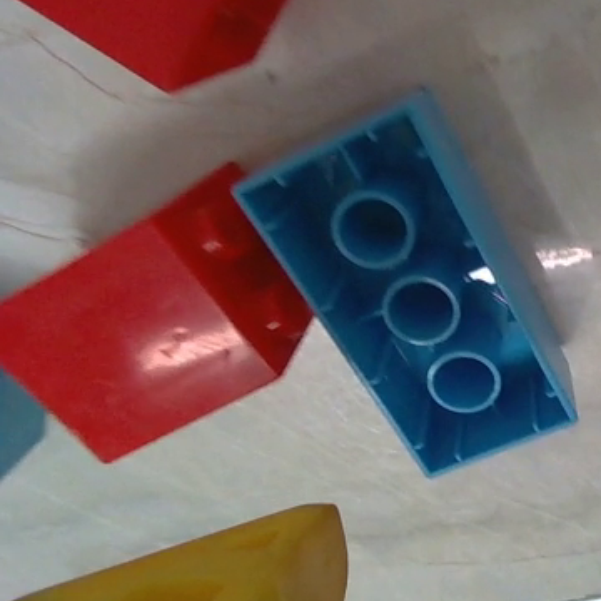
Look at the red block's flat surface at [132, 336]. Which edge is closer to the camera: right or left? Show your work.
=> Normal (right, down, forward): (-0.26, 0.46, -0.85)
Result: the right edge
